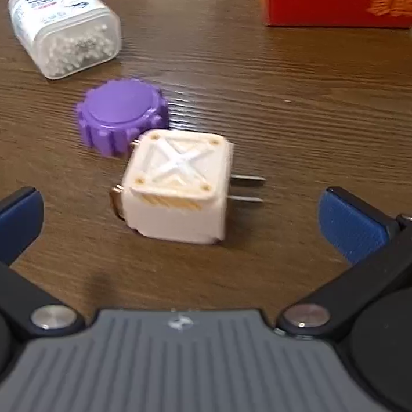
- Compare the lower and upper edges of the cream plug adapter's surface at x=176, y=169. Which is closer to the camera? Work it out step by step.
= Normal (right, down, forward): x=-0.02, y=-0.60, z=-0.80
Result: the lower edge
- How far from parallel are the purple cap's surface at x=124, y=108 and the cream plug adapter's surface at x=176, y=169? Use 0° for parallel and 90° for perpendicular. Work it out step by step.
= Normal (right, down, forward): x=-0.01, y=-0.62, z=-0.79
Other normal: x=-0.02, y=-0.60, z=-0.80
Result: 1°
